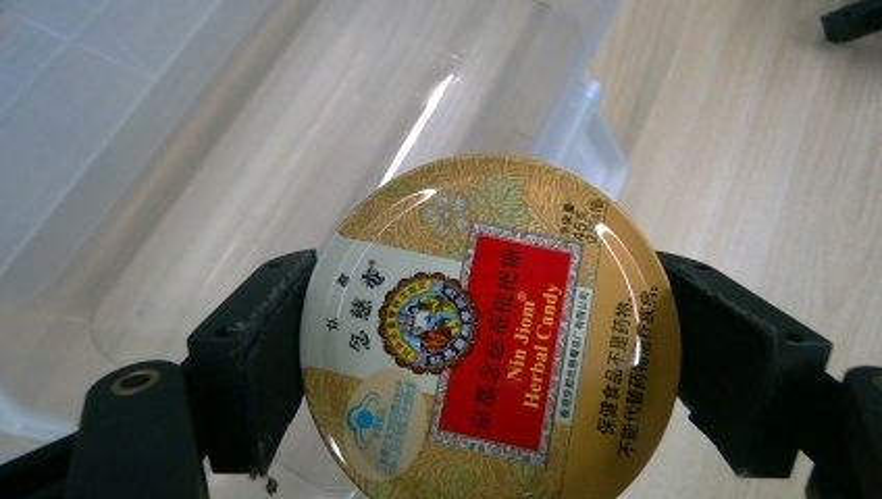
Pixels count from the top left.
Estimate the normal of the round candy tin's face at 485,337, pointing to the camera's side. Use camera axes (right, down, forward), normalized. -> (-0.05, -0.08, -1.00)
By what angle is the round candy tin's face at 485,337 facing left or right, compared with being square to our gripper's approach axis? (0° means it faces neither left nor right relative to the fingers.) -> Left by 3°
